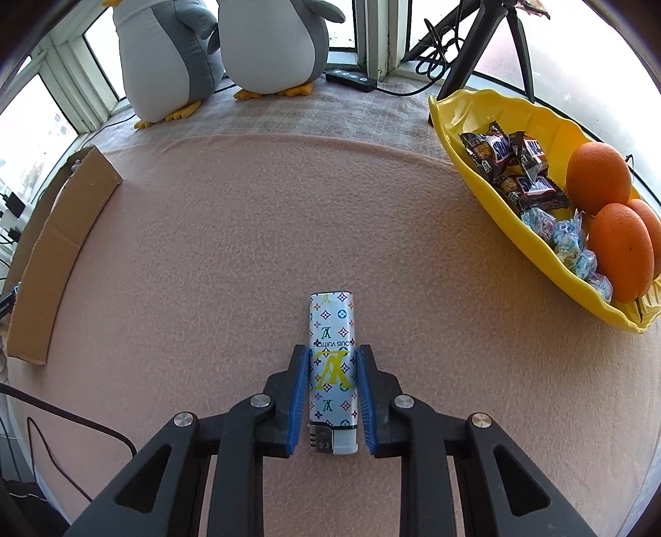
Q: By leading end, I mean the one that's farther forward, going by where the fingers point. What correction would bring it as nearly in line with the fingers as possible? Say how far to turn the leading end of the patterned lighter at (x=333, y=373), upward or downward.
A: Turn it 55 deg down.
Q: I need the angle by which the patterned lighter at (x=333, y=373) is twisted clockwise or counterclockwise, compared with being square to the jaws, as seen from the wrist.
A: 1 deg CCW.
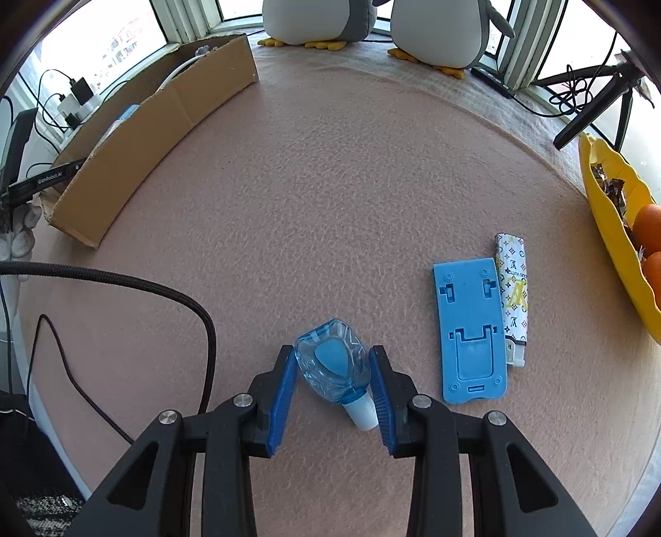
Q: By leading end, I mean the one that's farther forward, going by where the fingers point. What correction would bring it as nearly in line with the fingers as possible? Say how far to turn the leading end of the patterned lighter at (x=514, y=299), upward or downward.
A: Turn it 59 deg down.
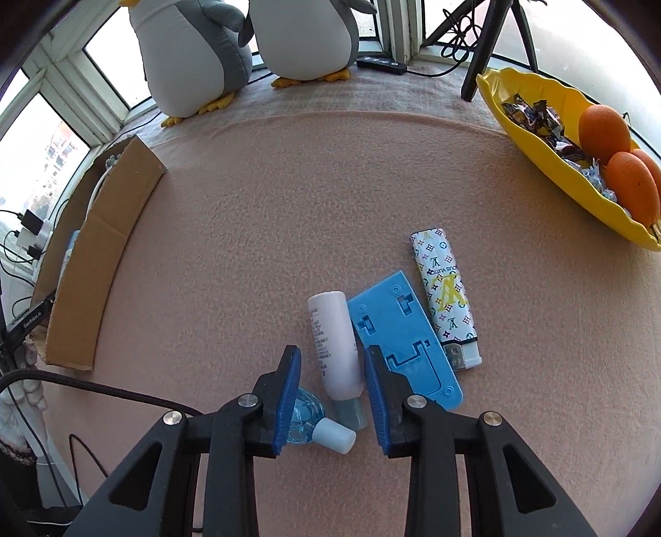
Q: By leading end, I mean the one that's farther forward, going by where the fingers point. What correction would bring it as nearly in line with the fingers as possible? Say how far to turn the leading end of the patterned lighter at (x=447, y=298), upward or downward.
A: Turn it 55 deg down.
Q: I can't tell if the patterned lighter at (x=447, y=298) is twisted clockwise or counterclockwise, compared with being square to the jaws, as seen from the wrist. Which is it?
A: CCW.
